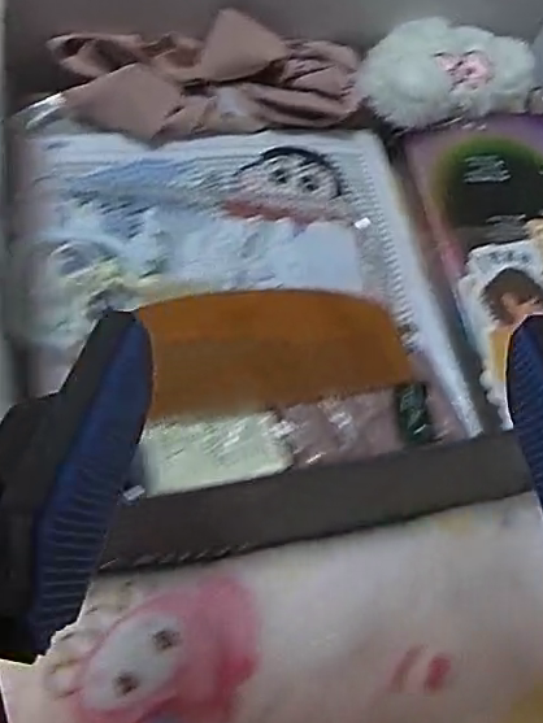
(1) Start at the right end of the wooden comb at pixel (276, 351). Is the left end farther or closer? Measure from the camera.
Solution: closer
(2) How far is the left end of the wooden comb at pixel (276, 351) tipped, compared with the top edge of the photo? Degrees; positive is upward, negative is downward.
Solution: -2
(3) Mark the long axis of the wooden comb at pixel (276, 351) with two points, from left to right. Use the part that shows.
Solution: (137, 355) and (416, 343)
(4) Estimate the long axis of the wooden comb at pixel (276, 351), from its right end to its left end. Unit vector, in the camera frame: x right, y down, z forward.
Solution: x=-0.94, y=0.05, z=-0.34
